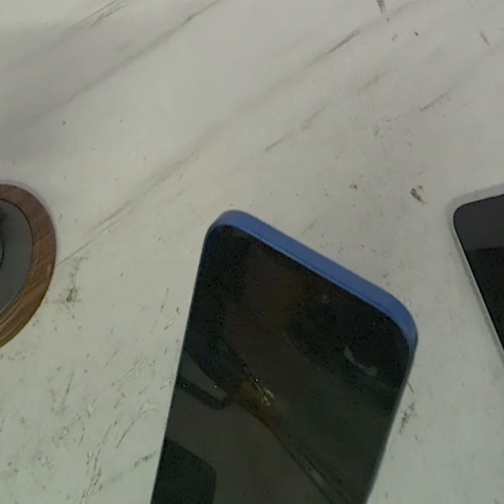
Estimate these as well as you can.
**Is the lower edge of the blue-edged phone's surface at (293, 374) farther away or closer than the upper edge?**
farther away

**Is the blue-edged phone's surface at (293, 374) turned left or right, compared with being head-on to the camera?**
left

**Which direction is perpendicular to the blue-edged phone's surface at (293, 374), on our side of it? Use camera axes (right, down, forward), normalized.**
(-0.45, 0.49, -0.75)

